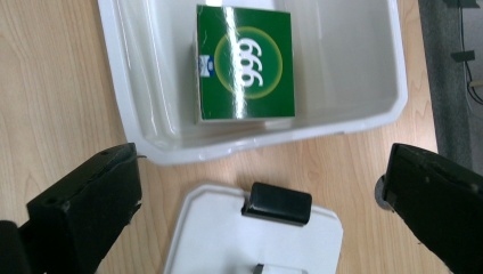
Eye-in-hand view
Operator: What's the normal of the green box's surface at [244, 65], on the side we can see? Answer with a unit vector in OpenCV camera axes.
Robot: (0.23, 0.00, -0.97)
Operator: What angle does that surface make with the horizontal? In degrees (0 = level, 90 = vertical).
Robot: 0 degrees.
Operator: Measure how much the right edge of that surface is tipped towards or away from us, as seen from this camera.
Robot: Away from us by 14 degrees.
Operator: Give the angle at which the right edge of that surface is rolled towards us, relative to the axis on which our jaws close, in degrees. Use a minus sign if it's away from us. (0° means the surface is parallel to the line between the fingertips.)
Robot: -13
